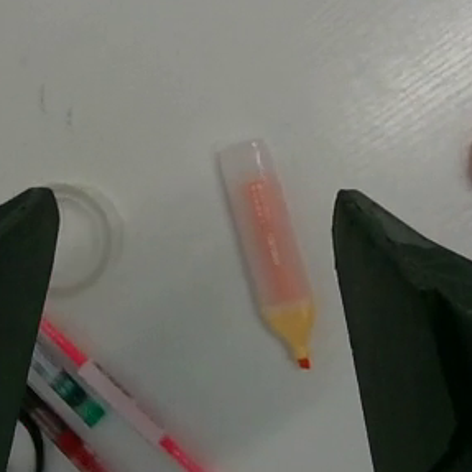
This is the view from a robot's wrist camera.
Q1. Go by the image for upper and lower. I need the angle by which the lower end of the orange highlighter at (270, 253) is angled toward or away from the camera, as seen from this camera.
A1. away by 3 degrees

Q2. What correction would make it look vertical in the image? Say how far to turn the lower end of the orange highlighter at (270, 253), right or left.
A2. turn it left by 18 degrees

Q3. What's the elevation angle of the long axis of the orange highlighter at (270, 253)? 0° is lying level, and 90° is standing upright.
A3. 3 degrees

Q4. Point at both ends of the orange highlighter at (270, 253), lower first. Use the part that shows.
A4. (307, 368) and (236, 144)

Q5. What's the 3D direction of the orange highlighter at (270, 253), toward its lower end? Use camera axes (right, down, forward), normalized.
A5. (0.30, 0.95, 0.01)

